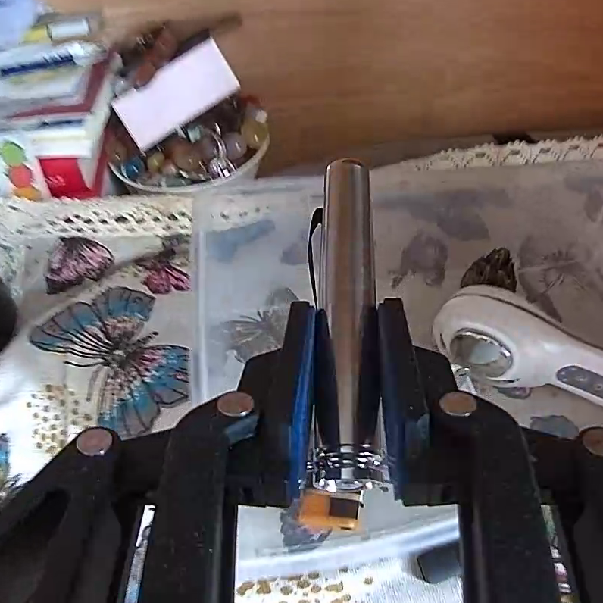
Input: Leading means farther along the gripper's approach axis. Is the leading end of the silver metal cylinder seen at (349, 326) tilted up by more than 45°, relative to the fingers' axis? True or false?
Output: false
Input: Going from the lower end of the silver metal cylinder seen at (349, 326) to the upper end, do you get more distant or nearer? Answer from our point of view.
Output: more distant
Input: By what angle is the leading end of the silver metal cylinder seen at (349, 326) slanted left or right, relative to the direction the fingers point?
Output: 0°
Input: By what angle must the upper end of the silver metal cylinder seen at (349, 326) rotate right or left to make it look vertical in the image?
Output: 0°
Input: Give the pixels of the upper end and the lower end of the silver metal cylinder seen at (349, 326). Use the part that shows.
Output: (348, 160) and (350, 491)
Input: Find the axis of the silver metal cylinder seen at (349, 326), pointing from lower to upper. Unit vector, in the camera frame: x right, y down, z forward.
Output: (0.06, -0.81, 0.58)
